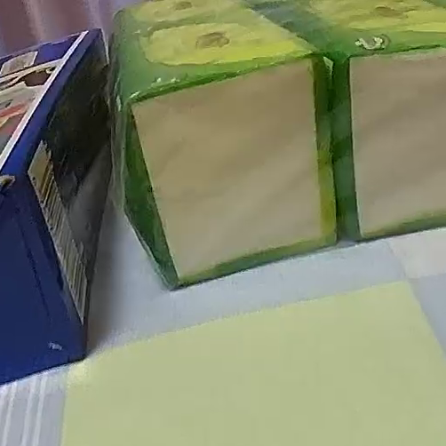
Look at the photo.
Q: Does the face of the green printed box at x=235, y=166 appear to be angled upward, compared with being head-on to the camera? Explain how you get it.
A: Normal (right, down, forward): (0.19, 0.44, -0.88)
Result: no
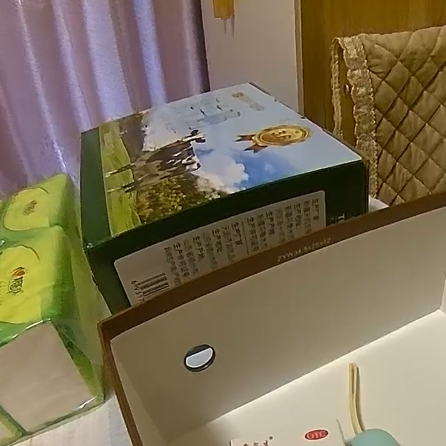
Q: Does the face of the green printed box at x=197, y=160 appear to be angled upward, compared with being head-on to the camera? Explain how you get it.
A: Normal (right, down, forward): (-0.18, -0.83, -0.53)
Result: yes
